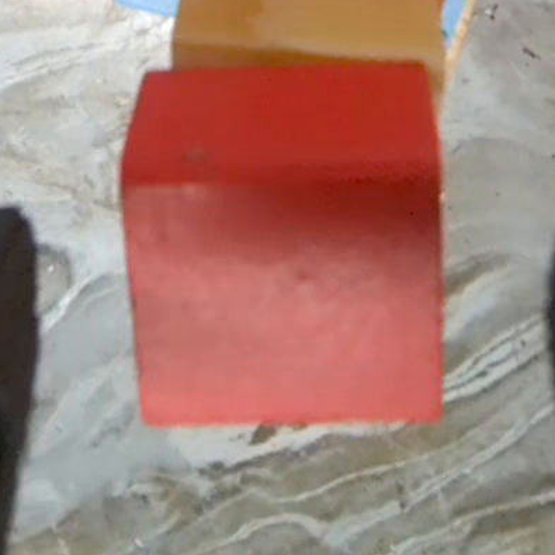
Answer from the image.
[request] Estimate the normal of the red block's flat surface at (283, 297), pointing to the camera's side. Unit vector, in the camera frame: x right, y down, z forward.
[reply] (-0.02, 0.65, -0.76)
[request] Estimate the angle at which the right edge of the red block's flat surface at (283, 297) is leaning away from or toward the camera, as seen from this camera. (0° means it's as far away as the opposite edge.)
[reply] toward the camera by 1°
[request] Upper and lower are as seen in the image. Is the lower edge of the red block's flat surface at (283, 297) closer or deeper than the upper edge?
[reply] deeper
